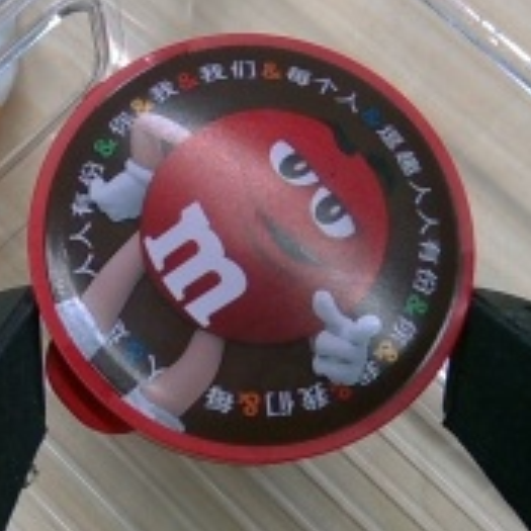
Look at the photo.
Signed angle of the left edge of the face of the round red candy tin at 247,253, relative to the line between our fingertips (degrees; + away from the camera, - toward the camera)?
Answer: 0
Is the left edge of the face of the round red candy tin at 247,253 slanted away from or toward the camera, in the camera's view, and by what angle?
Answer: toward by 5 deg
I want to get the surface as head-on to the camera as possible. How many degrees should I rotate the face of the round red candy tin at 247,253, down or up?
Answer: turn it down by 12 deg
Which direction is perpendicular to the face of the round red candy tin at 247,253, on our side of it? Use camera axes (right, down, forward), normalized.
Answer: [0.11, -0.18, -0.98]
